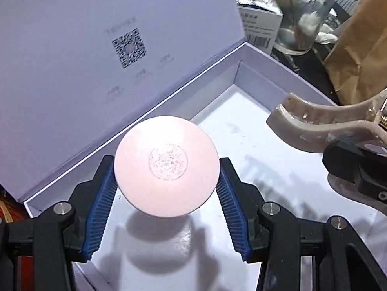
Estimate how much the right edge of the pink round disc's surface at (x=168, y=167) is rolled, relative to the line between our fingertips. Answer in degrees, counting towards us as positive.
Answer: -2
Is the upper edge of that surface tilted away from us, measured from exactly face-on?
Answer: Yes
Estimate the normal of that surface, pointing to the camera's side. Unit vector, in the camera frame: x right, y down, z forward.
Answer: (0.15, -0.32, -0.94)
